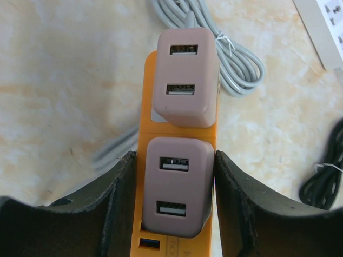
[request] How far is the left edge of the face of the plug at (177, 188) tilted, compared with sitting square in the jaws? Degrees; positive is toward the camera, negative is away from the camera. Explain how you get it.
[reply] Normal (right, down, forward): (-0.20, -0.12, -0.97)
Line between the fingertips: (1.00, 0.00, -0.02)
Result: -10
